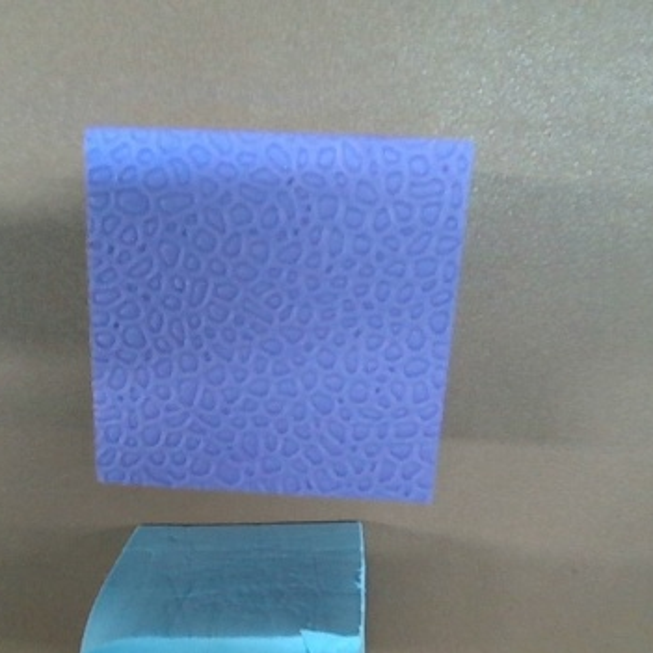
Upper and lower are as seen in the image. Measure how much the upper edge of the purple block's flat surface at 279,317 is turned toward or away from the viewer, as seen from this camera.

Toward by 9°

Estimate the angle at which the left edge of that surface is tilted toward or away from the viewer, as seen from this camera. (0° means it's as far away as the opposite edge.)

Away by 4°

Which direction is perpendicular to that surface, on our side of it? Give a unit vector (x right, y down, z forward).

x=-0.01, y=0.17, z=-0.99

